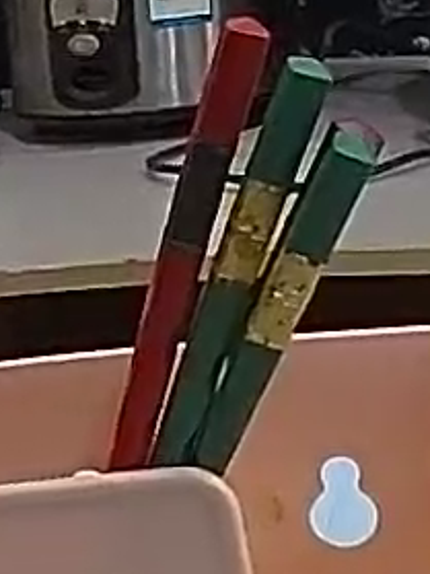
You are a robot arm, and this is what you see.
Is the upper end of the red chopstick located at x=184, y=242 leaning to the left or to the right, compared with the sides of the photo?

To the right

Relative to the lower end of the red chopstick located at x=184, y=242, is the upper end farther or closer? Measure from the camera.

Closer

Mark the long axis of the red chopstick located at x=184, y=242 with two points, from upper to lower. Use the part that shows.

x=251, y=17 and x=124, y=471

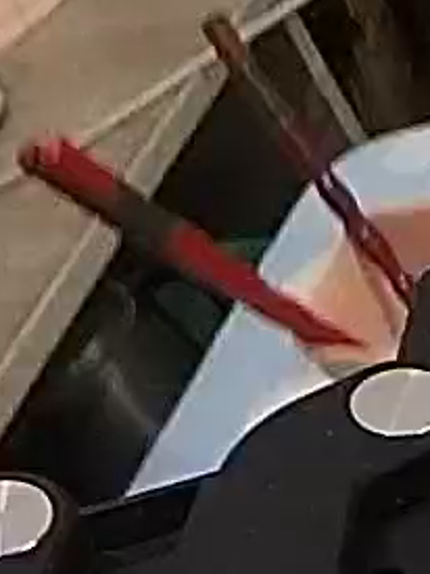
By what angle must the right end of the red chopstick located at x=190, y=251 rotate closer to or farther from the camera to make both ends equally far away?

Turn it 33° closer to the camera

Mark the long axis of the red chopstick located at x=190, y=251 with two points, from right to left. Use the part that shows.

x=357, y=354 and x=29, y=141

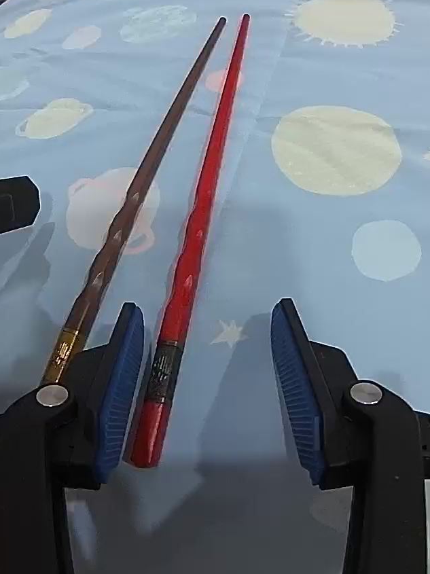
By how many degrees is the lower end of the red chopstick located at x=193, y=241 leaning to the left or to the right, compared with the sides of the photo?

13° to the left

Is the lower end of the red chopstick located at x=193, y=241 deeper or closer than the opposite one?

Closer

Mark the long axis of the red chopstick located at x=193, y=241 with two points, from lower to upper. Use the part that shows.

x=142, y=467 and x=246, y=14

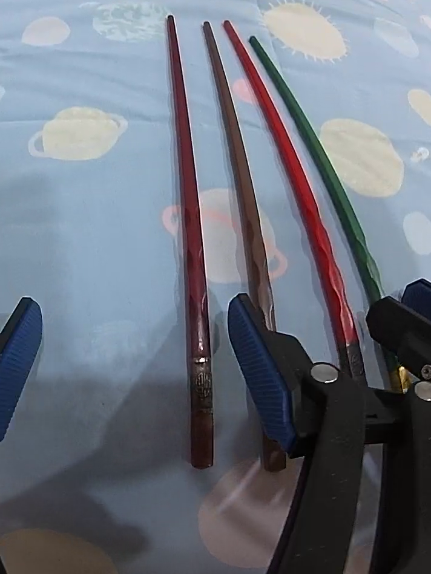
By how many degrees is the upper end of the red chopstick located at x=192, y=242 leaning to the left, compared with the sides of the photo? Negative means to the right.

4

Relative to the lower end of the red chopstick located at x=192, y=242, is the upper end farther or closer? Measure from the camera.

Farther

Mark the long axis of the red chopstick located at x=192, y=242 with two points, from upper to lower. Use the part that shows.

x=169, y=15 and x=200, y=468

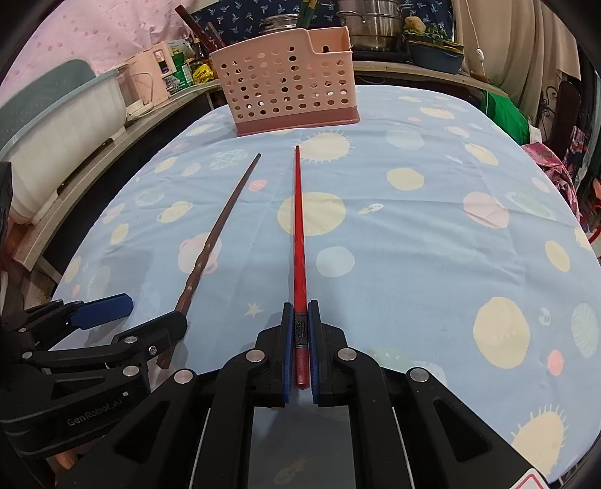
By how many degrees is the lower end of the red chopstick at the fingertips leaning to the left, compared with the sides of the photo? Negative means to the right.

-1

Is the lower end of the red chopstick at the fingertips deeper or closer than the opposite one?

Closer

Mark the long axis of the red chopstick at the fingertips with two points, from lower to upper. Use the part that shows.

x=302, y=388 and x=297, y=145

